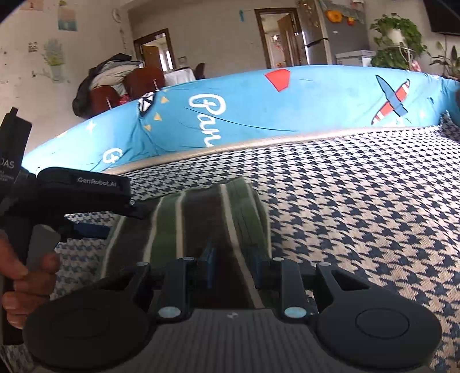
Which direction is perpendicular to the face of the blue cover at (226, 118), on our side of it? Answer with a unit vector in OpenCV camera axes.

(-0.12, 0.17, -0.98)

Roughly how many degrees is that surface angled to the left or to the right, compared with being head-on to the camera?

To the left by 8 deg.

